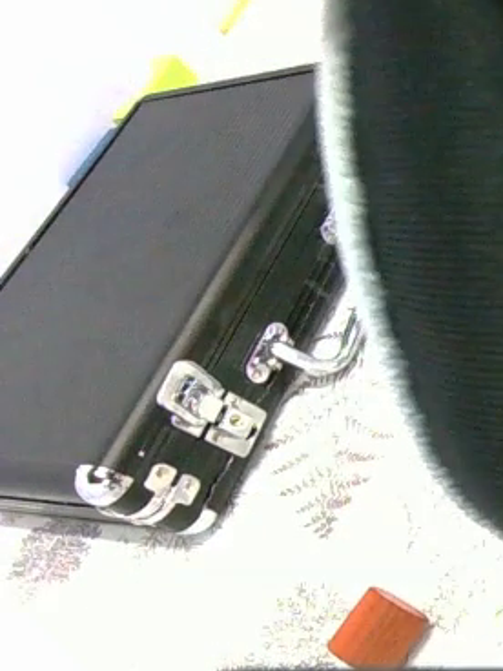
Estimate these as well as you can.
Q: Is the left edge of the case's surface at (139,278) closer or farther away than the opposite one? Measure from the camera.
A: Farther away.
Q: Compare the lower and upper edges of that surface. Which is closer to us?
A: Lower.
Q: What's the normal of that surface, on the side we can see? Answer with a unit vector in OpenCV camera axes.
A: (-0.68, -0.54, -0.49)
